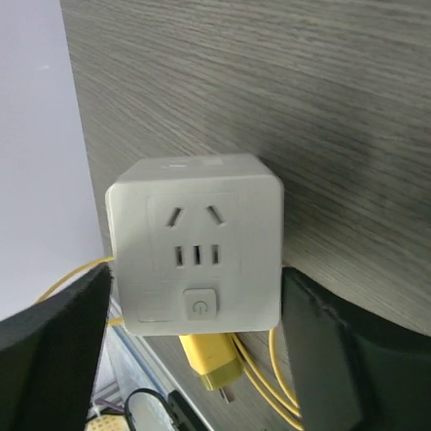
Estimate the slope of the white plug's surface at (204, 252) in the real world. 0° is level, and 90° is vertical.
52°
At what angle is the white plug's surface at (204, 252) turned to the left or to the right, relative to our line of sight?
3° to the left
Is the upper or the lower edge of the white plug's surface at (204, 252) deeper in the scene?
the lower edge
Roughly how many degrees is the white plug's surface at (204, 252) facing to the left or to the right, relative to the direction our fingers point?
4° to the left
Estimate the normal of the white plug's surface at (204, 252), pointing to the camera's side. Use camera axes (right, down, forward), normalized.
[-0.03, 0.27, -0.96]
